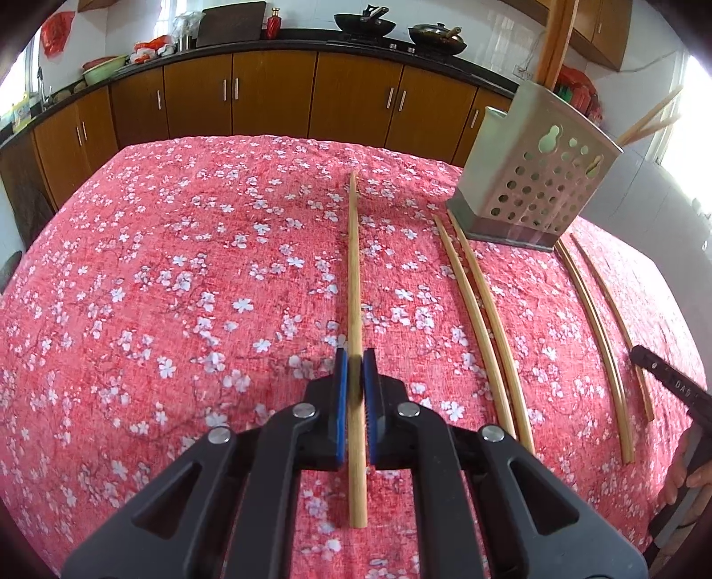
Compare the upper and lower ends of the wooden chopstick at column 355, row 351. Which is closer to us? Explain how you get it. Ends: lower column 357, row 528; upper column 352, row 171
Axis, upper to lower (right, down, forward): [0.01, 0.78, -0.63]
Result: Lower
